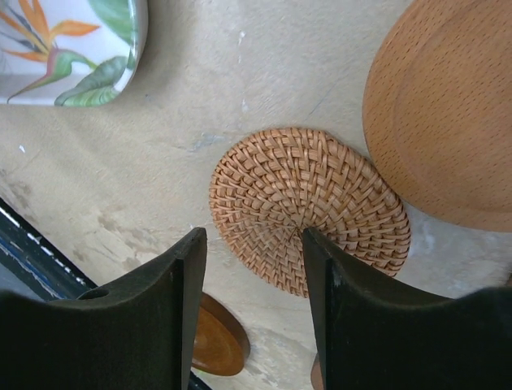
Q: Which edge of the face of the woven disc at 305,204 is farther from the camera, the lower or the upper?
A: The lower edge.
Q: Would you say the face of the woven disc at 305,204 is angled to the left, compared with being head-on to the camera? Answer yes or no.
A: Yes.
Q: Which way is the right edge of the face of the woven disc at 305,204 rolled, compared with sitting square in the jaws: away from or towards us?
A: Towards us.
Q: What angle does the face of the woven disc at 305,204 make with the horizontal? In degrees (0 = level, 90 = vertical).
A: 5°.
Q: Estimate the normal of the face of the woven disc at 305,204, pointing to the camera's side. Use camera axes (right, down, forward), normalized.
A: [-0.40, 0.45, -0.80]
